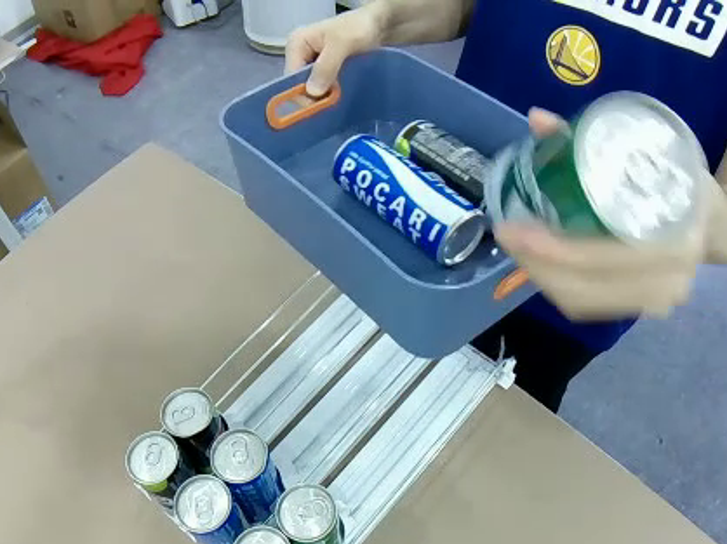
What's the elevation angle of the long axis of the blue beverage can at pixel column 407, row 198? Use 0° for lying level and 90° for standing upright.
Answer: 3 deg
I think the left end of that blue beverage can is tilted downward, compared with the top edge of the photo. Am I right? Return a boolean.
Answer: false
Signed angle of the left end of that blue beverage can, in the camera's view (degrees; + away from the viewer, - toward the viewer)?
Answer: 31
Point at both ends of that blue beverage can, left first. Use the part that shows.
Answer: column 339, row 150 and column 475, row 248
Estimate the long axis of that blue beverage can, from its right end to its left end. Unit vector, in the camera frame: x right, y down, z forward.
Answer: x=-0.67, y=-0.57, z=0.49
